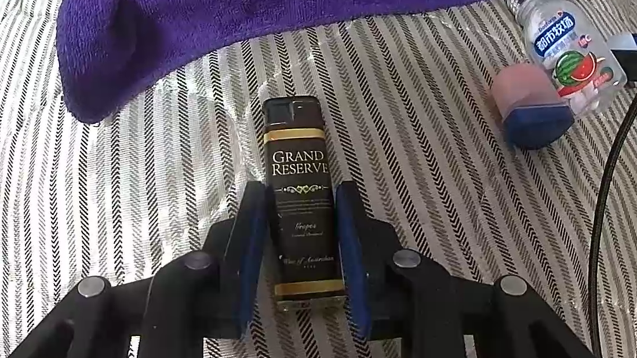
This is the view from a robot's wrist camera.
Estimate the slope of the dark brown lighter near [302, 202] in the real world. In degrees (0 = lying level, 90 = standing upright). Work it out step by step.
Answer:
Ends: upper [290, 96]; lower [314, 307]
Axis, lower to upper (right, down, forward): (-0.13, -0.93, 0.33)
Up: (0.05, -0.33, -0.94)
Result: 1 degree.
